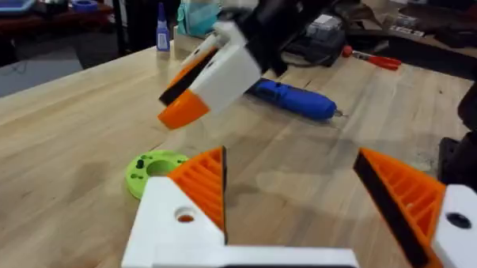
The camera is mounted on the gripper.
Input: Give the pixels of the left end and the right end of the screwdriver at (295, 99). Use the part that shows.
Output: (249, 83) and (343, 116)
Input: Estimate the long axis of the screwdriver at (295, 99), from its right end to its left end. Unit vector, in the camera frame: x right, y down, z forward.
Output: x=-0.84, y=-0.38, z=0.39
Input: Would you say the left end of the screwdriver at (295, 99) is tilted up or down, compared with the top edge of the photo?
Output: up
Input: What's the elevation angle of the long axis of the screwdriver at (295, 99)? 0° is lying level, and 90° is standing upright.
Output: 1 degree
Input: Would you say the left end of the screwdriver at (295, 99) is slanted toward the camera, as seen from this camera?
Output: no
